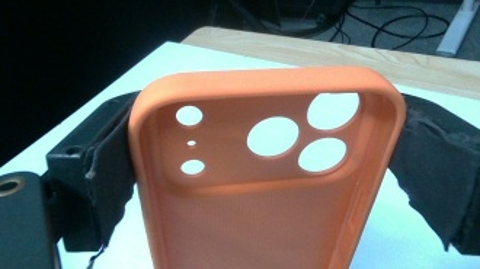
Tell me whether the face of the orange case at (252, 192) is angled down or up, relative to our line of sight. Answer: Down
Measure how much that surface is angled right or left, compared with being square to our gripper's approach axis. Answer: 4 degrees right
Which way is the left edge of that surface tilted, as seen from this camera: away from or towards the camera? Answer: Towards
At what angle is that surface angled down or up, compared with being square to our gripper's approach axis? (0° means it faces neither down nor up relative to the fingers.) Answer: 6 degrees down
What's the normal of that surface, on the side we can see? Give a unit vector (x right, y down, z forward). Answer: [0.09, 0.51, -0.85]
